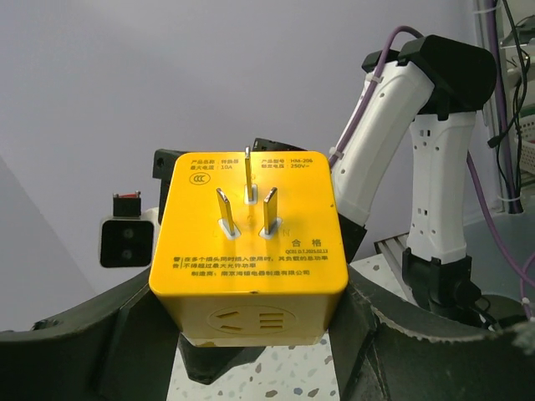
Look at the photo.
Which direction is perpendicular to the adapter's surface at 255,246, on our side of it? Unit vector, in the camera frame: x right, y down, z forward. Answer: [-0.01, -0.62, -0.78]
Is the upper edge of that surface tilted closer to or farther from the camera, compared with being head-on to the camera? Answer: Farther.
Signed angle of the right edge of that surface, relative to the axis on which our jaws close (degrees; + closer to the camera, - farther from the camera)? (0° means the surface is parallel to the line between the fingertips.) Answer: 1
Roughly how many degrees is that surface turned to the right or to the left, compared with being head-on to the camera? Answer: Left by 3°.
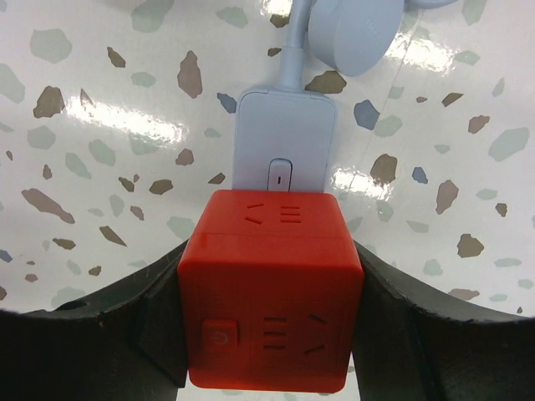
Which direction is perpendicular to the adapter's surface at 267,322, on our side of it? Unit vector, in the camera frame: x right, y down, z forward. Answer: [-0.03, 0.33, -0.94]
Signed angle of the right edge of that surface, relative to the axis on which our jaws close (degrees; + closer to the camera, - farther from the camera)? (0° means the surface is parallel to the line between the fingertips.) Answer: 0
